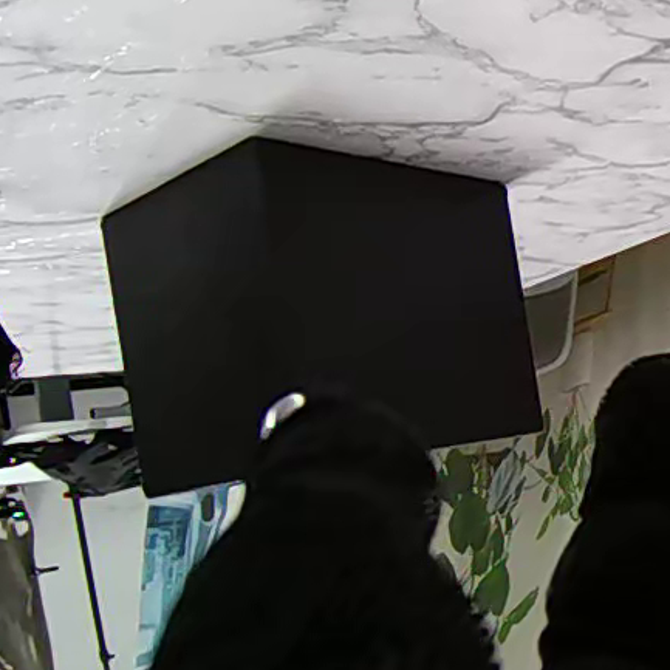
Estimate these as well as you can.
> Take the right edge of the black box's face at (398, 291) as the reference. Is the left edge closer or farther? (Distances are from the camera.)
Closer.
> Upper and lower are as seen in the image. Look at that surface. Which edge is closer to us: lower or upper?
Lower.
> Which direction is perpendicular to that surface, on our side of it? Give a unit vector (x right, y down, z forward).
x=0.51, y=-0.16, z=-0.85
